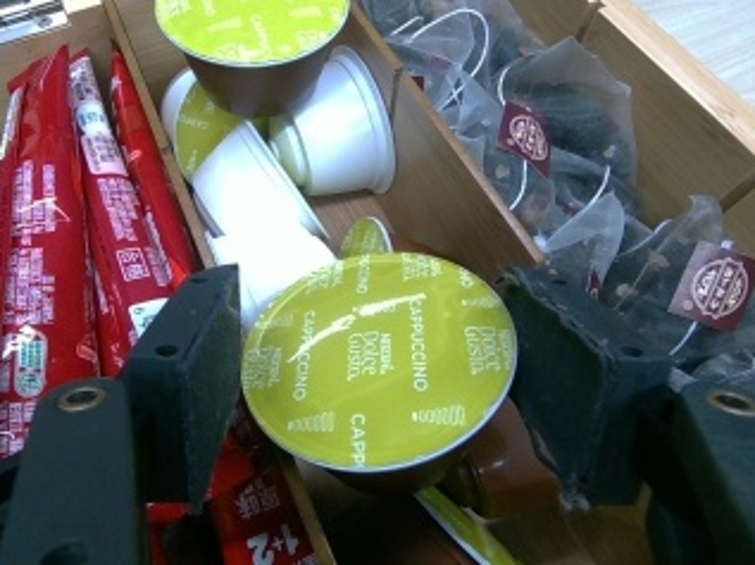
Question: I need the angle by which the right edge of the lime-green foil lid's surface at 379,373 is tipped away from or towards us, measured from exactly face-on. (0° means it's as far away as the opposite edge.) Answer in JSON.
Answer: {"direction": "towards", "degrees": 3}

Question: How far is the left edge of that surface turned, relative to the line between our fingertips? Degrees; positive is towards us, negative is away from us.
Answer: -7

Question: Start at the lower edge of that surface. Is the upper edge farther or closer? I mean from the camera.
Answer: Farther

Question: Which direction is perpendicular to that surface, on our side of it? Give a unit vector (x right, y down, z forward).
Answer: x=-0.06, y=-0.72, z=-0.69

